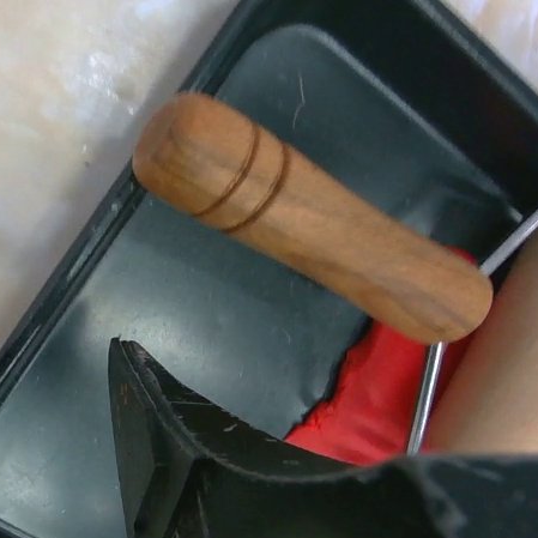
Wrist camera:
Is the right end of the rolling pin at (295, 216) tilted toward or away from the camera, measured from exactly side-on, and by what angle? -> 38 degrees away
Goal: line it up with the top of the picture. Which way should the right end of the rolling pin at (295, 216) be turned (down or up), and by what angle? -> turn it 31 degrees up
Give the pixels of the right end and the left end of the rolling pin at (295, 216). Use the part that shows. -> (476, 326) and (146, 125)
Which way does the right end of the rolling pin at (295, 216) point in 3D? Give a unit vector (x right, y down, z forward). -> (0.70, 0.43, 0.57)
